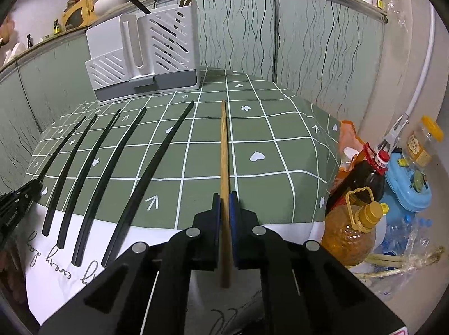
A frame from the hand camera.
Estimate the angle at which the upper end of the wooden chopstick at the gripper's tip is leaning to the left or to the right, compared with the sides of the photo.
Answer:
To the left by 1°
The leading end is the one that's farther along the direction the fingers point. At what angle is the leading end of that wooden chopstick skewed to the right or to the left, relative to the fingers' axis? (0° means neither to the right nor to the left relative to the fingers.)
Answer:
0°
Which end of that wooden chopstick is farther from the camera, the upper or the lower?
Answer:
The upper end
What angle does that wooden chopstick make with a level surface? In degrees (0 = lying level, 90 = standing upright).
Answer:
1°
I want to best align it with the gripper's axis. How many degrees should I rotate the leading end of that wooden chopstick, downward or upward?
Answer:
Turn it downward by 28°
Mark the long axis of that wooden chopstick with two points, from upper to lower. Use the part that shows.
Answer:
(223, 99) and (226, 288)
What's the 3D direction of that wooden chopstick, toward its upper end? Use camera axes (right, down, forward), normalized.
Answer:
x=-0.01, y=-0.73, z=0.69
